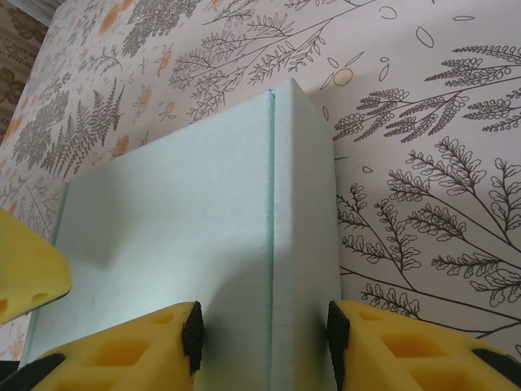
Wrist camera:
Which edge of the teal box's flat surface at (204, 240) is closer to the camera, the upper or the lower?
lower
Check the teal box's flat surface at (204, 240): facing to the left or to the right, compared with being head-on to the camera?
left
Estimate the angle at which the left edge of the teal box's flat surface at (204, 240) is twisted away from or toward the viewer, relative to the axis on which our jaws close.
33 degrees away
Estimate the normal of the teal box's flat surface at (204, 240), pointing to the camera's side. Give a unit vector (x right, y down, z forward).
[-0.56, -0.28, -0.78]
